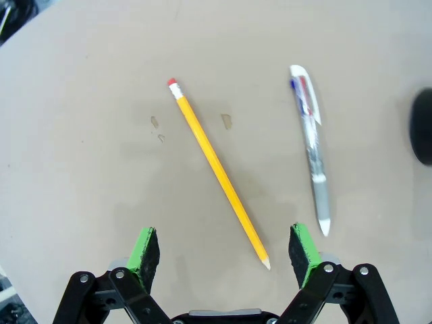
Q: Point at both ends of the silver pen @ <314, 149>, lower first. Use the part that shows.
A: <325, 236> and <296, 64>
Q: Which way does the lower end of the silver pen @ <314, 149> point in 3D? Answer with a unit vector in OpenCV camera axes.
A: x=0.21, y=0.97, z=0.10
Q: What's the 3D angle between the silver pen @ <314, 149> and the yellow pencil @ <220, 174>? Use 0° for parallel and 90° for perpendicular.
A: 15°
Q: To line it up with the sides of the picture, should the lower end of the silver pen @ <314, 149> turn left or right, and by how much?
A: Turn it 10° left
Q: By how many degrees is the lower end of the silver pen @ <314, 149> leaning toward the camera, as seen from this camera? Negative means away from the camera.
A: -8
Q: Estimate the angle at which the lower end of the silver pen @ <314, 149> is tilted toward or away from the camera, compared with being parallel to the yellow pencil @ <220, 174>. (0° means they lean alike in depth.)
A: 5° toward
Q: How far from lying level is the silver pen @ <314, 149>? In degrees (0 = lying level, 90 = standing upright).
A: 1°
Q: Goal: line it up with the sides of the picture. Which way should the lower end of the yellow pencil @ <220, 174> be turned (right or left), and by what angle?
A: Turn it 28° left
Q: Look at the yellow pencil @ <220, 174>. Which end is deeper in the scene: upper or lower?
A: Lower
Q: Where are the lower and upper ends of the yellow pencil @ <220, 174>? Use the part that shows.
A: <270, 269> and <170, 79>
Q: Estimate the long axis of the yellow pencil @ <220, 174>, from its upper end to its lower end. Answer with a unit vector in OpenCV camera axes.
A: x=0.46, y=0.88, z=0.09
